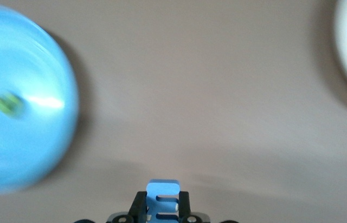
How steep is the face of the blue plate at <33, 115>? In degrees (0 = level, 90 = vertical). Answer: 5 deg
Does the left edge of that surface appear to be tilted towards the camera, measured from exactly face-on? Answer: no
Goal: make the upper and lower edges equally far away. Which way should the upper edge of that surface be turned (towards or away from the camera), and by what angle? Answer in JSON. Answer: {"turn": "towards", "degrees": 5}
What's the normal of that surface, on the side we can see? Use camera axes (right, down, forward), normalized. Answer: [-0.12, -0.10, -0.99]
